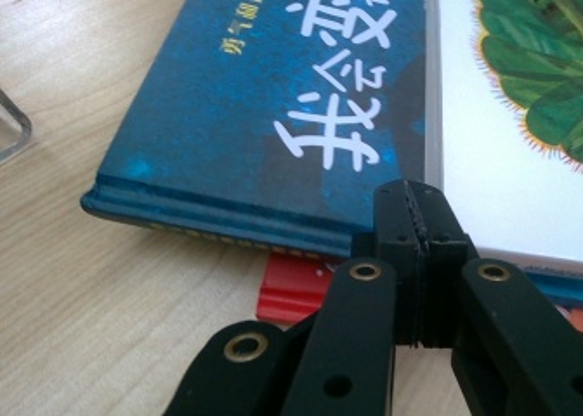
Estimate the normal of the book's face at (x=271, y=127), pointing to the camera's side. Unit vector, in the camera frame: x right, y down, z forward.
[-0.01, -0.40, -0.92]

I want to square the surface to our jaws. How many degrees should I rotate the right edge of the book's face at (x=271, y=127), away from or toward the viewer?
turn it 10° toward the viewer

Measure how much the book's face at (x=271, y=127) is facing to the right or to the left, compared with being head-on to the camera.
3° to the left

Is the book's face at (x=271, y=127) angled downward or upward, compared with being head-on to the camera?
upward

